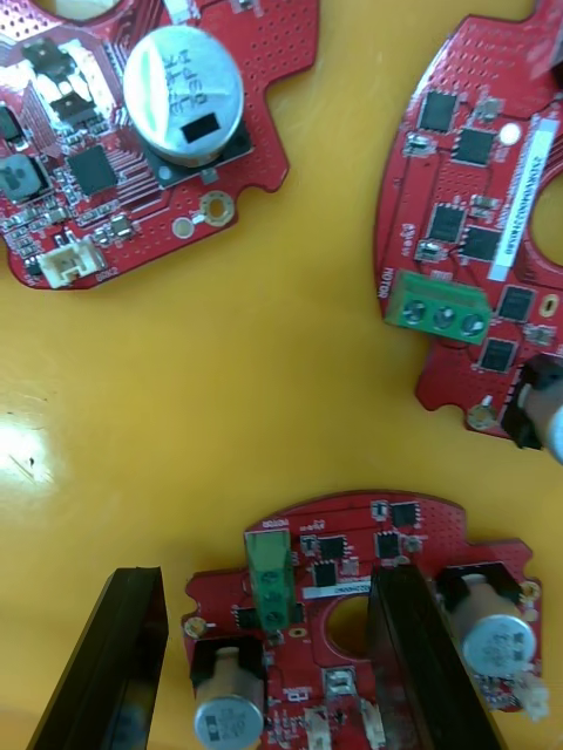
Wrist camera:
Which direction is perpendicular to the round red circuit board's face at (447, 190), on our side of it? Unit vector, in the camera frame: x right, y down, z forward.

(-0.10, 0.33, -0.94)

